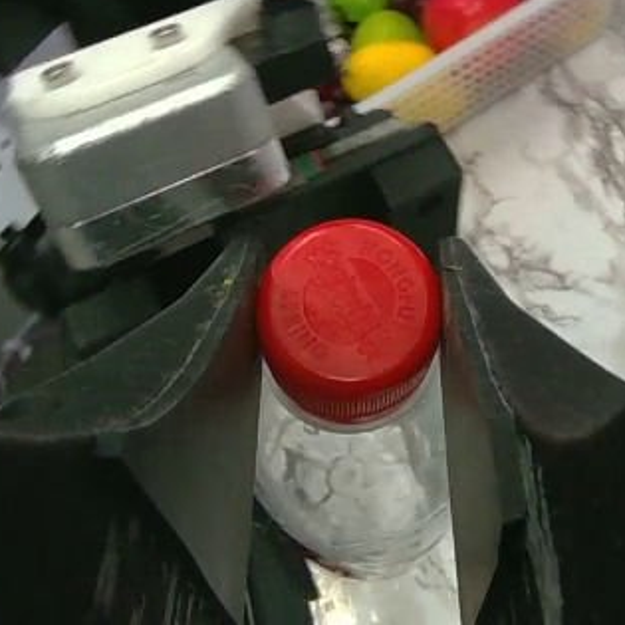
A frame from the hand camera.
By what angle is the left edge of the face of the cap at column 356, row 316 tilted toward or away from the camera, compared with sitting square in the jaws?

toward by 3 deg

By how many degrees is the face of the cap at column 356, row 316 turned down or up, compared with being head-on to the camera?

up by 19 deg

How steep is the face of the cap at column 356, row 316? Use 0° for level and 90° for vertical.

22 deg

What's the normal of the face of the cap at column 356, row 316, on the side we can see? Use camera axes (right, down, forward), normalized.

(-0.03, -0.34, -0.94)

